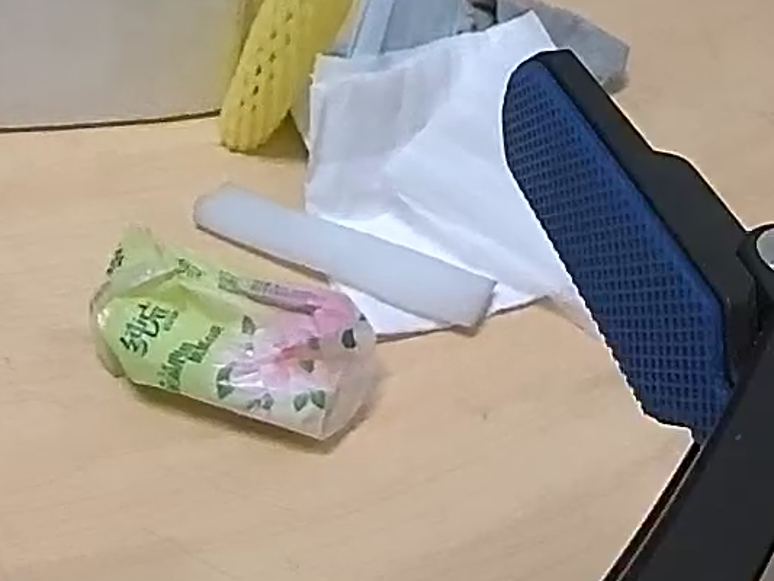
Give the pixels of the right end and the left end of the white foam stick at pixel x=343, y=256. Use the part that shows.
x=489, y=307 and x=200, y=197
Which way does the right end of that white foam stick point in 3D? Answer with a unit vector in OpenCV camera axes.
x=0.91, y=0.38, z=-0.17
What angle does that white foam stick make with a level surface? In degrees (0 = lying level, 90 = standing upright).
0 degrees
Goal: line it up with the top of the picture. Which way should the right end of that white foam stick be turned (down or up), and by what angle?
turn it up by 21 degrees
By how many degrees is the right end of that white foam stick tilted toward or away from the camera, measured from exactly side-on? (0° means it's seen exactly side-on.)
toward by 13 degrees
